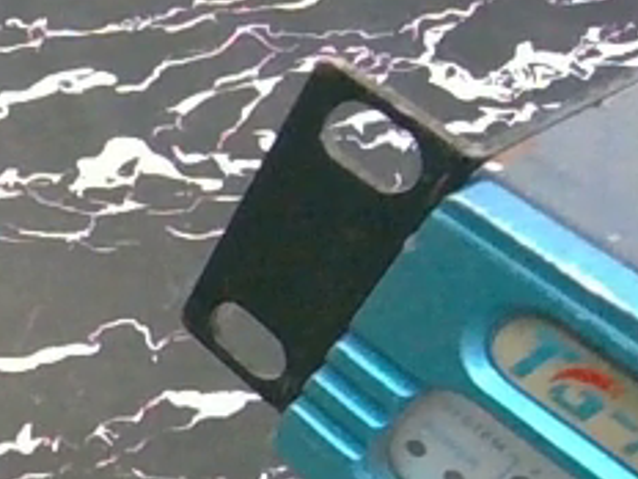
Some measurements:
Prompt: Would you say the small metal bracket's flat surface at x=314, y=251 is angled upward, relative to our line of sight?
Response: No.

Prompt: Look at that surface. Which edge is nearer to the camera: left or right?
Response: Right.

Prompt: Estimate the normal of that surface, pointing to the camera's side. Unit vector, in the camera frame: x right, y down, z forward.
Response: x=-0.66, y=0.30, z=-0.69

